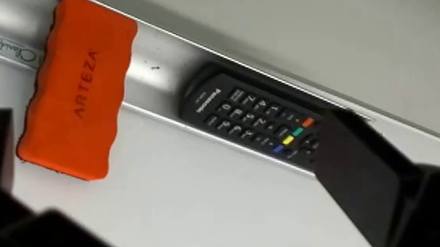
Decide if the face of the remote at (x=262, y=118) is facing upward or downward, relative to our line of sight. down
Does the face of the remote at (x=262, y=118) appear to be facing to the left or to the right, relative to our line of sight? right
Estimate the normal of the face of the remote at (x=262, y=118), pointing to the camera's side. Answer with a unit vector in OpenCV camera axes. [0.18, 0.72, -0.67]
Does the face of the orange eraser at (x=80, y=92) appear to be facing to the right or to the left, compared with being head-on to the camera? right
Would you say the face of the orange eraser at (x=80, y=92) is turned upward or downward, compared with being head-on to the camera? up
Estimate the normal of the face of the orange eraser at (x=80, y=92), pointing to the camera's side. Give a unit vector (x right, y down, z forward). [0.59, -0.18, -0.78]
